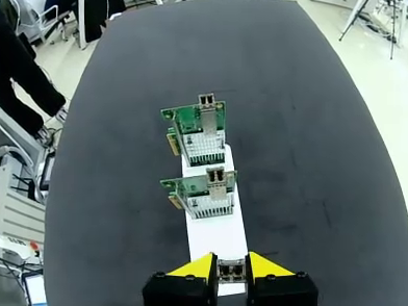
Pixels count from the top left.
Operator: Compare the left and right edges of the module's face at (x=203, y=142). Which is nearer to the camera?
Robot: Left
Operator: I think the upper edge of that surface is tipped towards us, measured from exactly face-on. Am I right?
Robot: Yes
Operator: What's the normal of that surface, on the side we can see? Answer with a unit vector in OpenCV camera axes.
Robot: (0.11, 0.86, -0.50)
